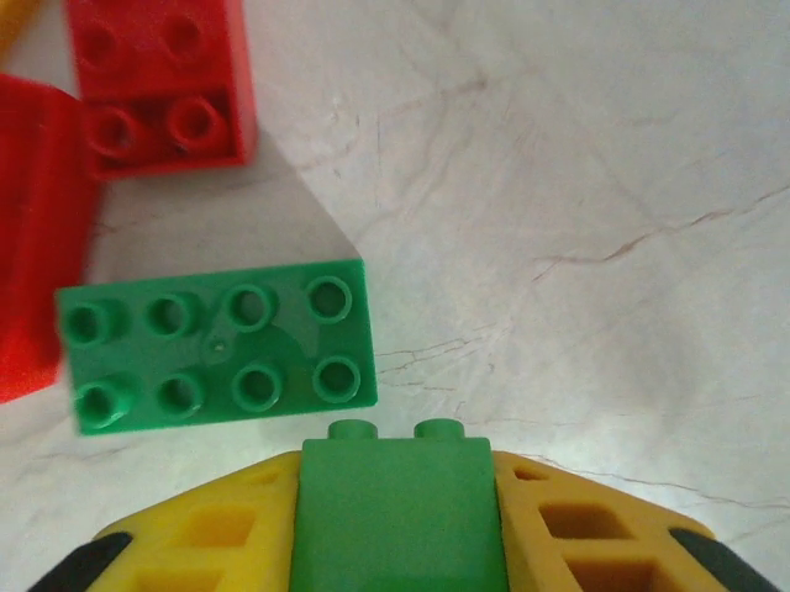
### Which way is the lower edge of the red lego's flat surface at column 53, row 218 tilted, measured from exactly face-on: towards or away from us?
Away

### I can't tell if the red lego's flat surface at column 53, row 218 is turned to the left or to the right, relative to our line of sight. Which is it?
Right

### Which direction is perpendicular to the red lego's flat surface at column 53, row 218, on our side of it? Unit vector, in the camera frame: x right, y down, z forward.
[0.97, 0.24, 0.03]

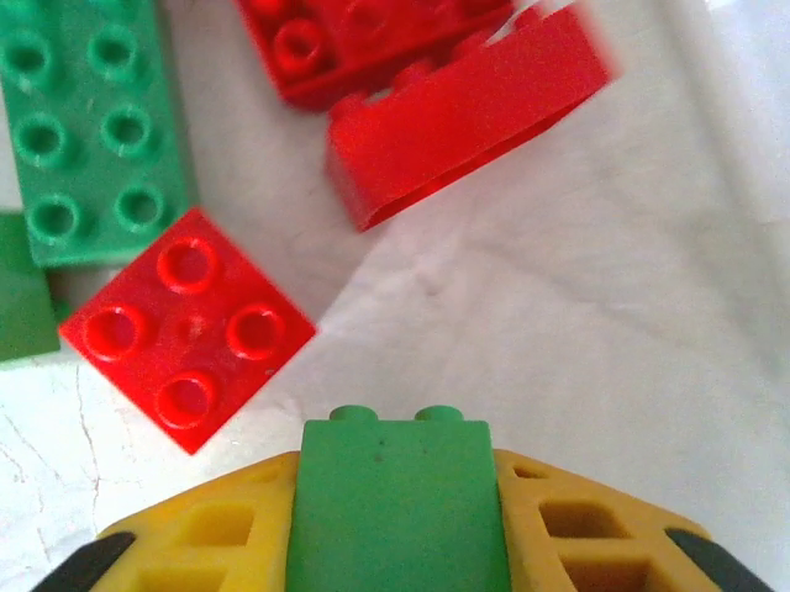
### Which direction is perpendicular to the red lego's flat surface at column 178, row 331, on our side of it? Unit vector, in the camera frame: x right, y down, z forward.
[0.16, -0.07, -0.98]

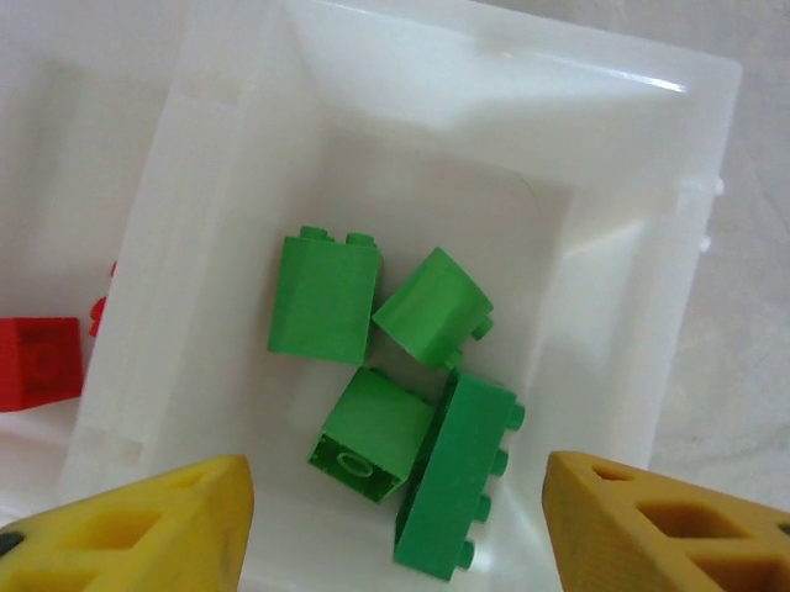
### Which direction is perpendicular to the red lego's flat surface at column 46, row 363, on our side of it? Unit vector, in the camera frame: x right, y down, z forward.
[0.99, -0.09, -0.07]

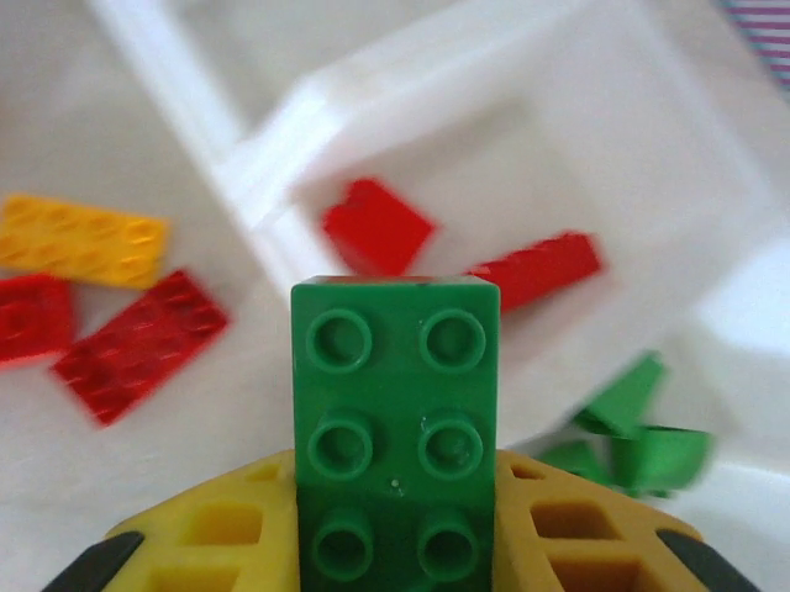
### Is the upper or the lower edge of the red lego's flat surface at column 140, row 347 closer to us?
Lower

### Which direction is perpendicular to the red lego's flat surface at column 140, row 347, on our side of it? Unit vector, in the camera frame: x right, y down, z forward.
[0.22, -0.23, -0.95]

